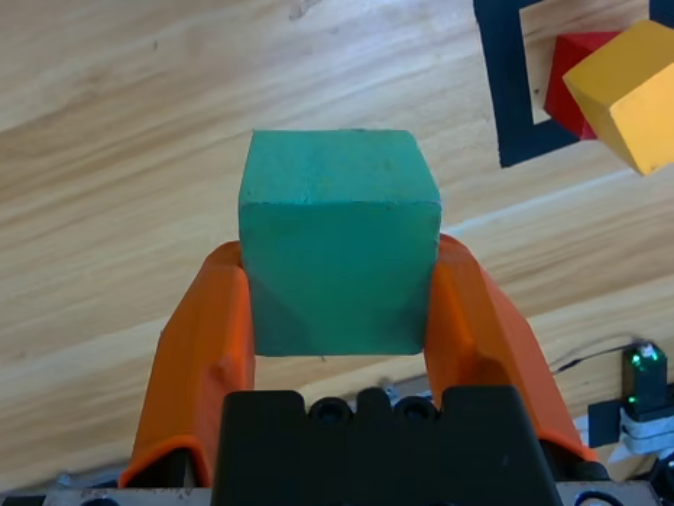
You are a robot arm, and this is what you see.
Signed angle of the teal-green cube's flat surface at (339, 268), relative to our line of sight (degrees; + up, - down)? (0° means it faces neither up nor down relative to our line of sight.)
-33

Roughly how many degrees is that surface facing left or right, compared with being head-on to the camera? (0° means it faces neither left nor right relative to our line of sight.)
Right by 2°

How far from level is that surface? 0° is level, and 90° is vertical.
7°

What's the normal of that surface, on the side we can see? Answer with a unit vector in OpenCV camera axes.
[0.03, 0.52, -0.86]

